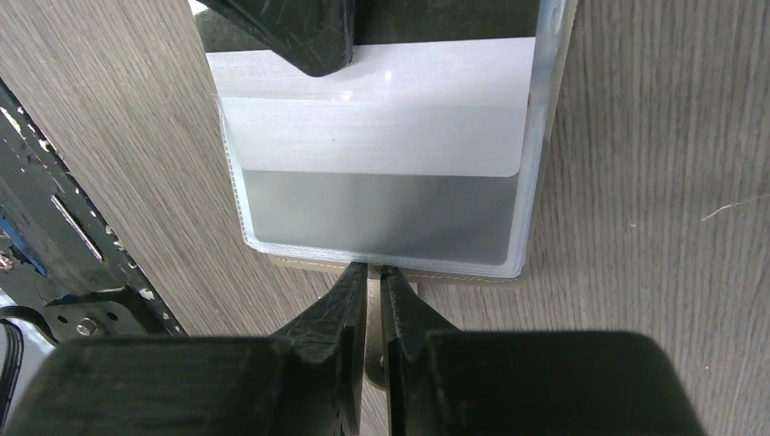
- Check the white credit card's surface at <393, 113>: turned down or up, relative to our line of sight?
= down
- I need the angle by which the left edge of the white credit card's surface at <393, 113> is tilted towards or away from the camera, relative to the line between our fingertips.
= away by 12°
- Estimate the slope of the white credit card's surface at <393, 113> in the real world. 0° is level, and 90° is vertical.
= 2°
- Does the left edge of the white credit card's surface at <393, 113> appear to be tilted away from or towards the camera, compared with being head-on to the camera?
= away
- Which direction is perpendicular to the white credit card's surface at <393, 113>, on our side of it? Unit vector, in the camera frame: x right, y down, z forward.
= [-0.19, 0.50, -0.84]
